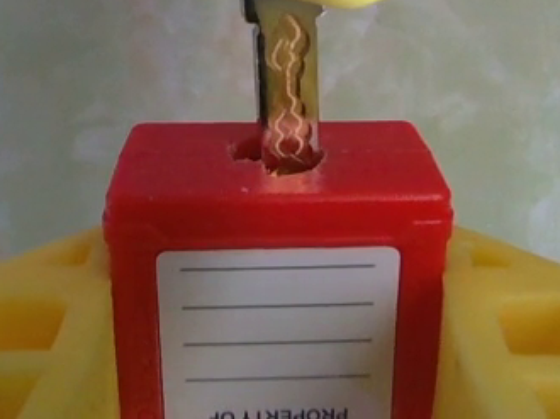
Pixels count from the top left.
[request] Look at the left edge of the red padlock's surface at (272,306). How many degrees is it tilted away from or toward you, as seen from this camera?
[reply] toward me by 3°
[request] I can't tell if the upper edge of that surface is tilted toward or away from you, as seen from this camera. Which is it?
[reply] toward me
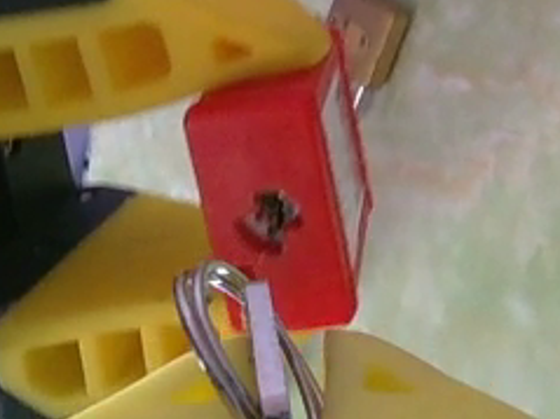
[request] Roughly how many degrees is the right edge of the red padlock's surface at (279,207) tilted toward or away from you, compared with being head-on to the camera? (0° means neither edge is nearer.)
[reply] toward me by 12°
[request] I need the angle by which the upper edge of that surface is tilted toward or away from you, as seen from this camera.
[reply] toward me by 25°
